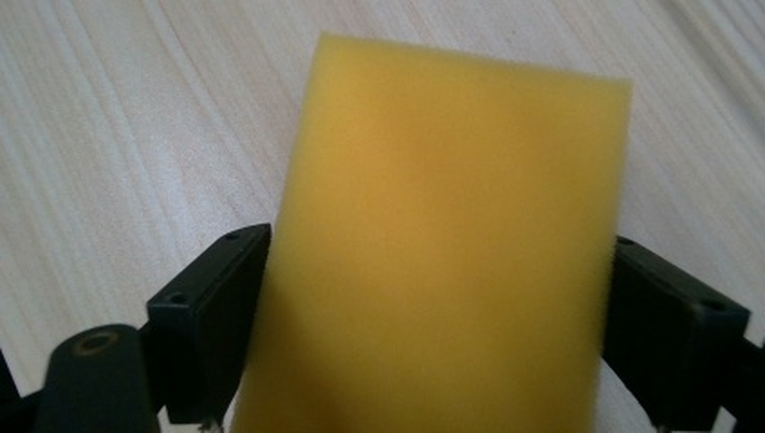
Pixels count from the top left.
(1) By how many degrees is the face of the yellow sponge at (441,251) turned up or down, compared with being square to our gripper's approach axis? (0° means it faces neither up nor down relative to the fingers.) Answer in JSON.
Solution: {"direction": "up", "degrees": 22}
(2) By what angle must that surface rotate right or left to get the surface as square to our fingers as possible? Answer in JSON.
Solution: {"turn": "right", "degrees": 2}
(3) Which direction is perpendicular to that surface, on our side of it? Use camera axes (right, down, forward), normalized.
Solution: [-0.03, -0.07, -1.00]
